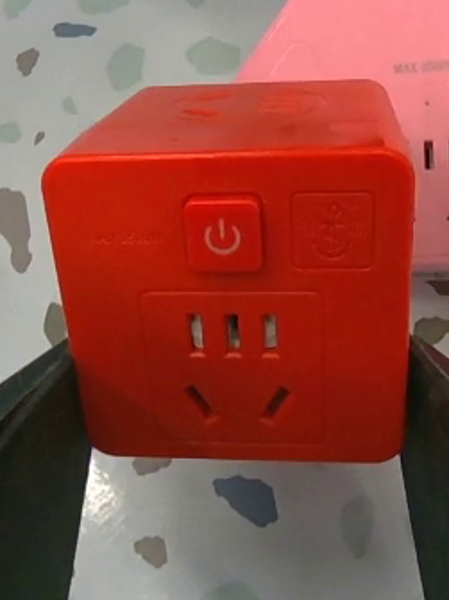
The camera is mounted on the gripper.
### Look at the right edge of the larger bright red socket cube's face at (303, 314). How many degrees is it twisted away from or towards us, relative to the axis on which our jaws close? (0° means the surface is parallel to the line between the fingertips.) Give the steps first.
Normal (right, down, forward): [-0.13, 0.45, -0.89]
Line between the fingertips: [1.00, 0.00, -0.04]
Result: Towards us by 5 degrees.

